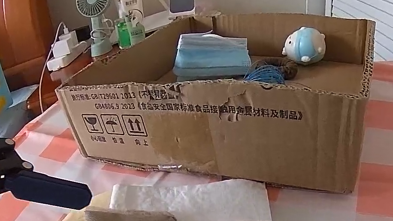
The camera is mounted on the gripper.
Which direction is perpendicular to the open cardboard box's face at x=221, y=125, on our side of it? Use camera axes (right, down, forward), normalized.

(-0.44, 0.48, -0.76)

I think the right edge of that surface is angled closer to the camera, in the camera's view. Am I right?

yep

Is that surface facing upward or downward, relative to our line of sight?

down

